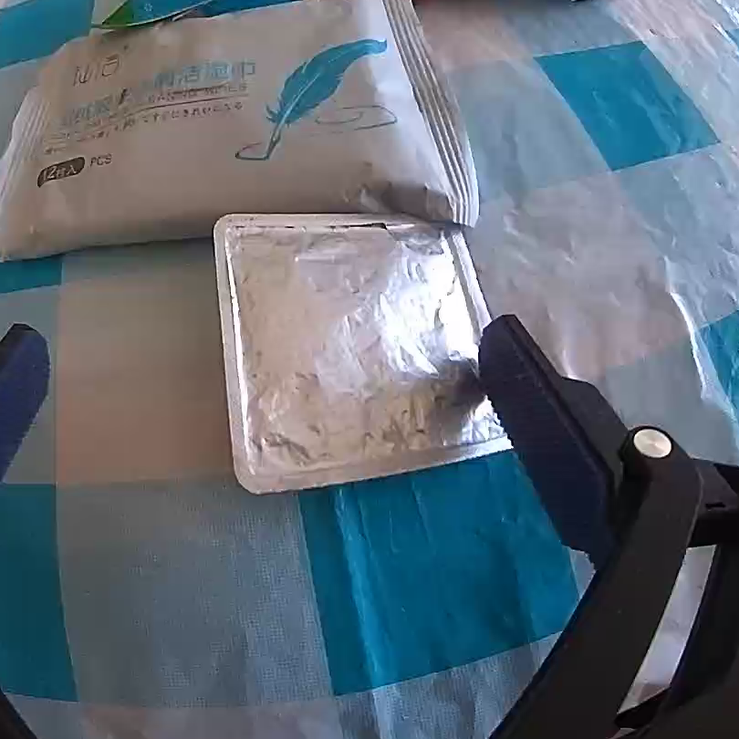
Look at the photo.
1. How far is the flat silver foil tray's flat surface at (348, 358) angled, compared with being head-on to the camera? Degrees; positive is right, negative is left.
6
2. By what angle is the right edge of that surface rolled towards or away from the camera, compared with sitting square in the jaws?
3° towards
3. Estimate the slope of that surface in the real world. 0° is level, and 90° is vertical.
7°
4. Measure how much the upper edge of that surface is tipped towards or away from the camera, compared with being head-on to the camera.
17° away
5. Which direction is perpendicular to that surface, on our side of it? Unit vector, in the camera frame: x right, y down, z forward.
x=0.14, y=-0.26, z=-0.95
